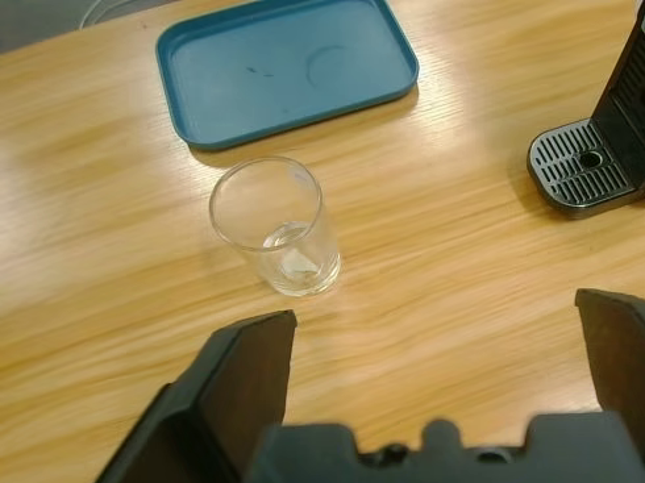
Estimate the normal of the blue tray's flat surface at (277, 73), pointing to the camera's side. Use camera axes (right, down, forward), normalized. [-0.20, -0.49, -0.85]
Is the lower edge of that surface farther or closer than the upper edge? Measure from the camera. closer
